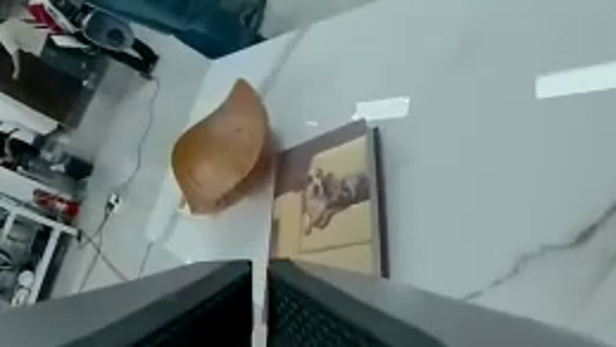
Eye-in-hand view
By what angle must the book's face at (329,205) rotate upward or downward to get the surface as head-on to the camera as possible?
turn it 18° down
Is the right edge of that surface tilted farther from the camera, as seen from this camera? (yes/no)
no
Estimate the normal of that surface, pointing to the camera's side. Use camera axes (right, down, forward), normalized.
x=-0.66, y=-0.30, z=-0.69
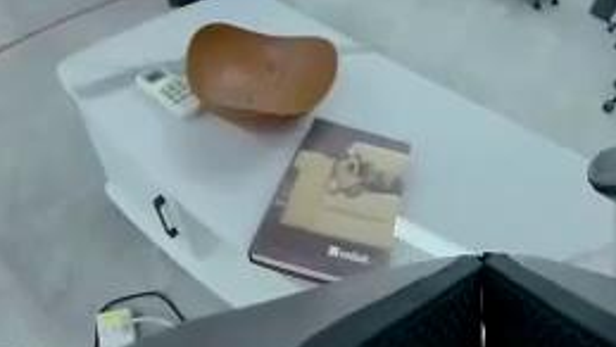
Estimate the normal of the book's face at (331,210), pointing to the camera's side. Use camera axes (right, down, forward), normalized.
x=0.03, y=-0.58, z=-0.82
